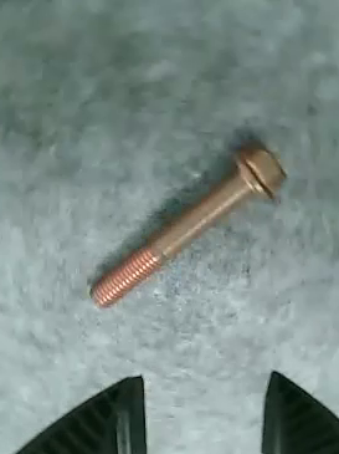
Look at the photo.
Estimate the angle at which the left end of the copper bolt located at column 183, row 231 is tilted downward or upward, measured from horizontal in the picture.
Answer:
39 deg down
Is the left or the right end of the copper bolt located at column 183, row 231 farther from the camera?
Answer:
left
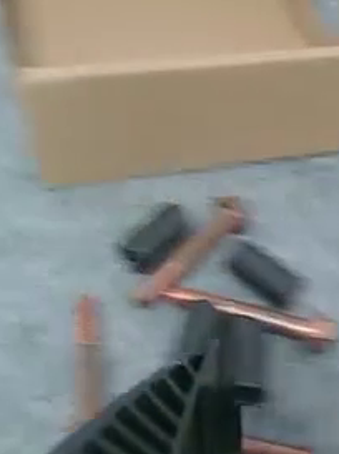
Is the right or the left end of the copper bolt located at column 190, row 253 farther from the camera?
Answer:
right
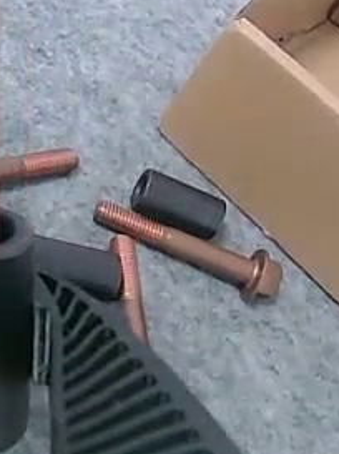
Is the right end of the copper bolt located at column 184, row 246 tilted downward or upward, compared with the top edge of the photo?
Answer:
down
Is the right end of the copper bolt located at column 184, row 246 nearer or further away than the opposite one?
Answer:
further away
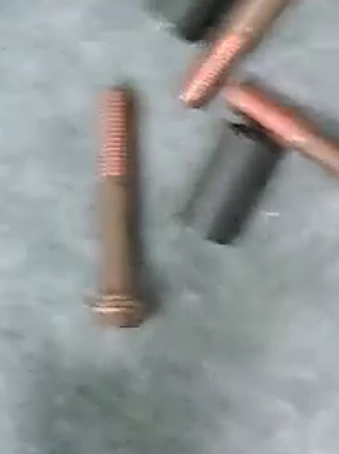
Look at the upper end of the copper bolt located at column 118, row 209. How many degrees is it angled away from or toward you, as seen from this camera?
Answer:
4 deg away
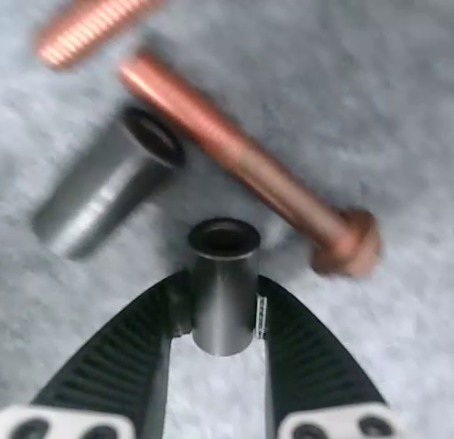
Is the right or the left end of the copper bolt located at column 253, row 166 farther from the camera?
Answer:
right
